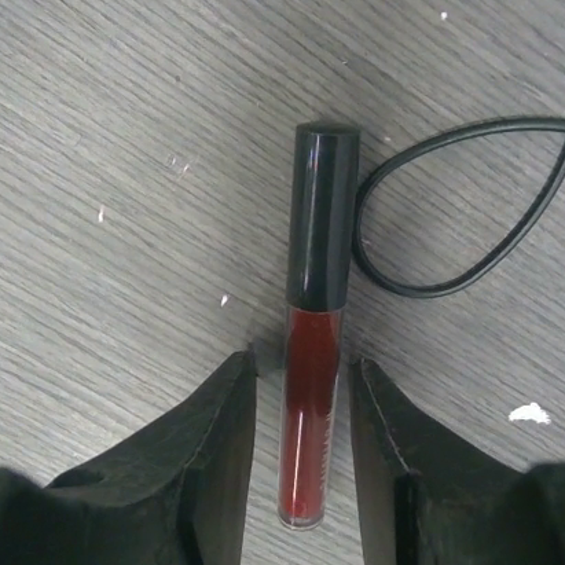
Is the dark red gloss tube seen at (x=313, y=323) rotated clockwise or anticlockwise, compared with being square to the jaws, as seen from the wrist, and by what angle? 3 degrees clockwise.
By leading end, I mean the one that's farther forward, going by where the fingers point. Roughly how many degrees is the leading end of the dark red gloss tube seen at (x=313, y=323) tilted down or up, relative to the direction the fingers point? 65 degrees up.
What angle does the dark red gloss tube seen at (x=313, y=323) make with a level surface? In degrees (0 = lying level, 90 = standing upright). 0 degrees.
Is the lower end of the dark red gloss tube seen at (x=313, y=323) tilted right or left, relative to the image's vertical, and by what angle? 4 degrees left.
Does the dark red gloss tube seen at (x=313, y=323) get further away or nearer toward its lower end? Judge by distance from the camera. Further away.
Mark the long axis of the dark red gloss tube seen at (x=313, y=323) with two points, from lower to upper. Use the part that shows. (x=300, y=529) and (x=326, y=123)
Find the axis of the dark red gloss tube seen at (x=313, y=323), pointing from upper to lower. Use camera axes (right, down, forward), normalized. x=-0.03, y=0.92, z=0.40
